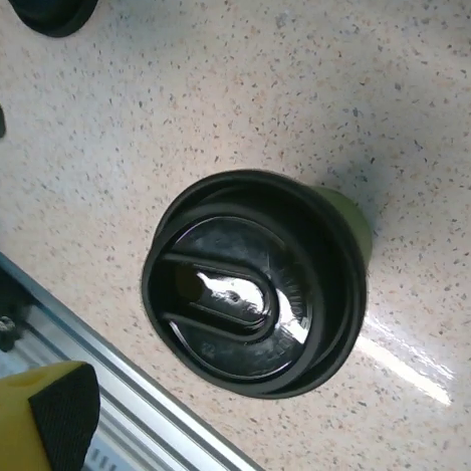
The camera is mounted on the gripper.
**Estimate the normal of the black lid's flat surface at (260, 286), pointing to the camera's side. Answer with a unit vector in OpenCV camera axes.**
x=-0.47, y=0.20, z=-0.86

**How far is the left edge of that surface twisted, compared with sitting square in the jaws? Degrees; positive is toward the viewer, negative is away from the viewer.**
-21

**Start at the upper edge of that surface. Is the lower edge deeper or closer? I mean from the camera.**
Deeper.

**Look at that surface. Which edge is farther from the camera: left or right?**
Left.

